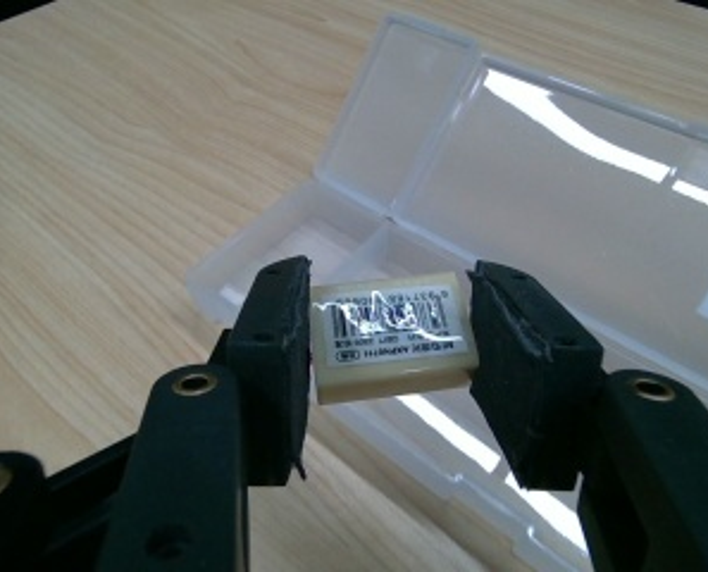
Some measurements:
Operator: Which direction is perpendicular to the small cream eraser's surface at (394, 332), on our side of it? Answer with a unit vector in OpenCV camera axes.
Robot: (-0.04, -0.51, -0.86)
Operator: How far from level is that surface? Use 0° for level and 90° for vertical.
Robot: 8°
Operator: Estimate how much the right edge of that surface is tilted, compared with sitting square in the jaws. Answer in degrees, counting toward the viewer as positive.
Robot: 3
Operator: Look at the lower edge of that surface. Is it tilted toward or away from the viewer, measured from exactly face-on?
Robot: Toward
